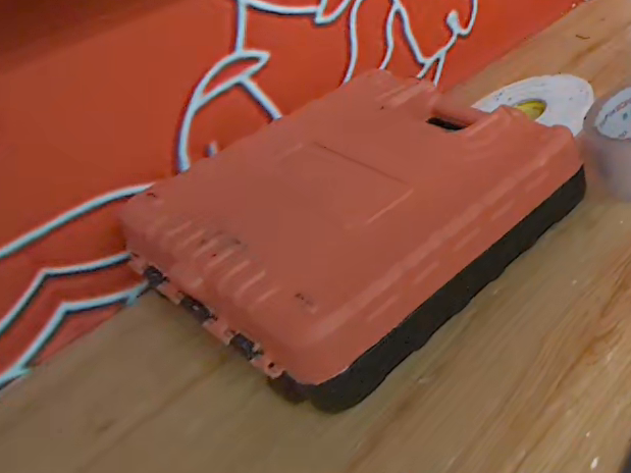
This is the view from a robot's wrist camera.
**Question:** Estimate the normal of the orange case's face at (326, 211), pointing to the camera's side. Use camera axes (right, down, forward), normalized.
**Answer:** x=-0.35, y=-0.79, z=-0.50

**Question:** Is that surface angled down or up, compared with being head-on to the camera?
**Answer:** up

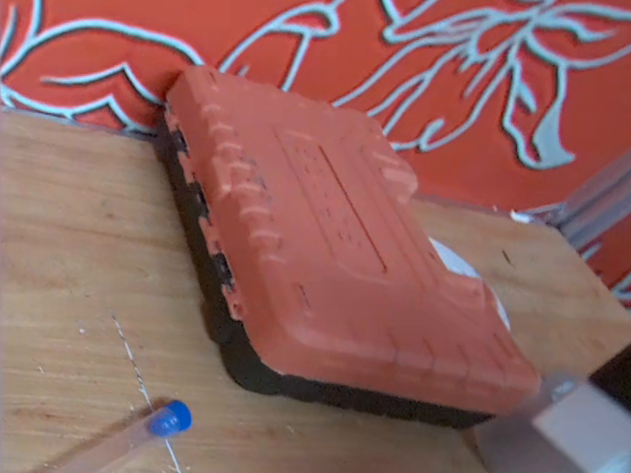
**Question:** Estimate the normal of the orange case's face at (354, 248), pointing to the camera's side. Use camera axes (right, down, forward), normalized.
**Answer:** x=0.59, y=-0.67, z=-0.44

